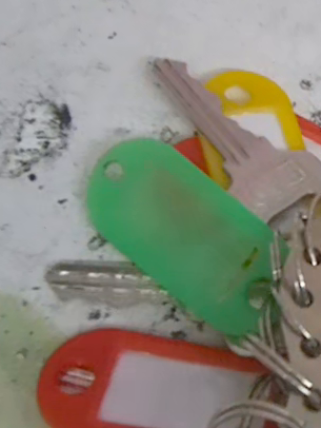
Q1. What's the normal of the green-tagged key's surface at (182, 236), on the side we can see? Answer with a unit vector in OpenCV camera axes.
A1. [-0.17, -0.29, -0.94]

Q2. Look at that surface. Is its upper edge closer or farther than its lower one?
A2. farther

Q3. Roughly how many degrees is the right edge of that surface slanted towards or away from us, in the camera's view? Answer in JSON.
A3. {"direction": "towards", "degrees": 9}

